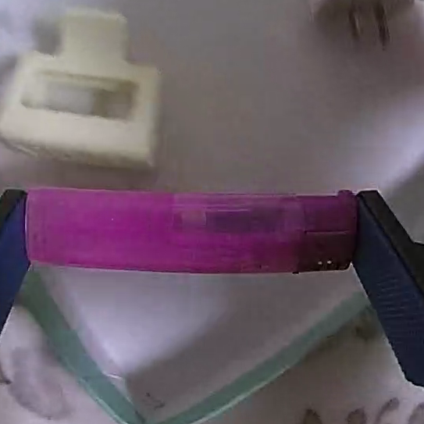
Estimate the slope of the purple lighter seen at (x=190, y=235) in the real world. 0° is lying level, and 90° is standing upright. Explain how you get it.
Ends: right (x=356, y=233); left (x=24, y=224)
Axis, left to right (right, down, forward): (1.00, 0.02, 0.08)
Up: (0.07, -0.10, -0.99)
Result: 1°
